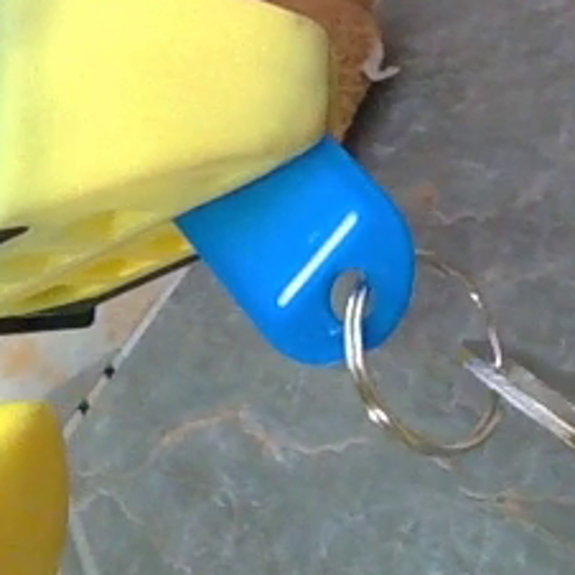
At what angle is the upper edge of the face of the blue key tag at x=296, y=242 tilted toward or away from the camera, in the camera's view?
4° away
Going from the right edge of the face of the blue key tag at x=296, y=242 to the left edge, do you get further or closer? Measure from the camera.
further
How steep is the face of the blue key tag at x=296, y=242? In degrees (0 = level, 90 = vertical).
35°
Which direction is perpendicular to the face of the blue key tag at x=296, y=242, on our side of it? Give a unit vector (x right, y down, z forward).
[-0.48, -0.02, -0.88]
